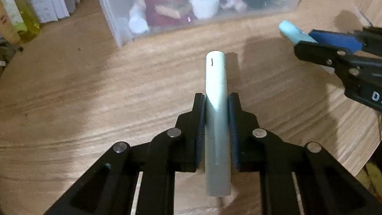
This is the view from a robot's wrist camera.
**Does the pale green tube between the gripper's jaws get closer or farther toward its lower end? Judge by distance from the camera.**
closer

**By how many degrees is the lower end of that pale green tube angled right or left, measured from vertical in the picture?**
right by 2 degrees

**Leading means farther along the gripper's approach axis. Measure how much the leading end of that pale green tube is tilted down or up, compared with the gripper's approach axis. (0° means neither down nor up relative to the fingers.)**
up by 43 degrees

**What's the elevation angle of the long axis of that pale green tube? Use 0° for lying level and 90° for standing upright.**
9 degrees

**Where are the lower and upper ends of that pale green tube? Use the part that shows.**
<219, 196> and <215, 50>

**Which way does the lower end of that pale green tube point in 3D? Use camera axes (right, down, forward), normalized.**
x=-0.03, y=0.97, z=-0.25

